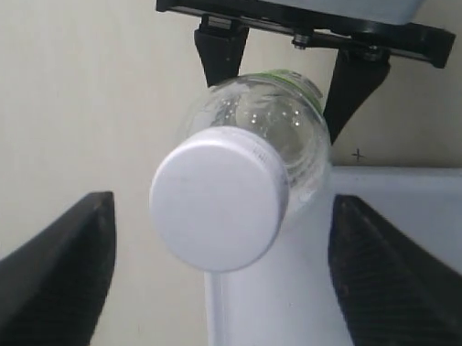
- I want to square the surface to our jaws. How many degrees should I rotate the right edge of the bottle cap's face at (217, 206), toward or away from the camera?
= turn it away from the camera by 21 deg
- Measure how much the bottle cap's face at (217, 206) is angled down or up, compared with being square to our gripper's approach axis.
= up by 17 deg
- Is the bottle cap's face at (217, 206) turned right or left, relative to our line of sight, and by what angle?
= left by 22 deg
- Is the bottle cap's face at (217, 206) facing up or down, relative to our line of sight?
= down
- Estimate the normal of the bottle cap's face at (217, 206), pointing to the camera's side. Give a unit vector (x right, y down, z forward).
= x=-0.34, y=0.20, z=-0.92
